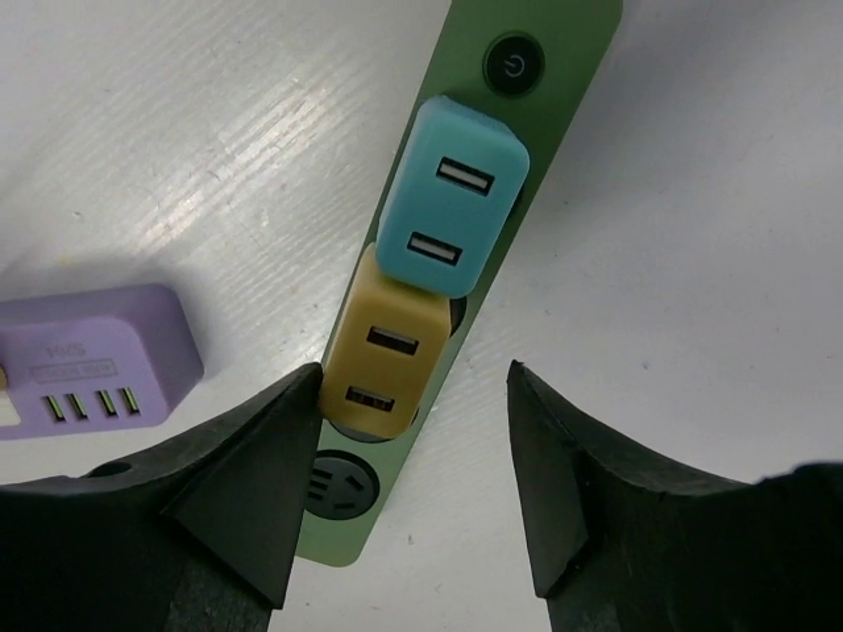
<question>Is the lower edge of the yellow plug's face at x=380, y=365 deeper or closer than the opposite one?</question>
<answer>Deeper.</answer>
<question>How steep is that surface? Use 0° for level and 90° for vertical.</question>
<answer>2°.</answer>
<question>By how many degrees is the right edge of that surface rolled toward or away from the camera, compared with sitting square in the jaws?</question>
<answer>1° away.</answer>
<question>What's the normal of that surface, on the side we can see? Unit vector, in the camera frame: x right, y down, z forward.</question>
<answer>[-0.02, 0.39, -0.92]</answer>
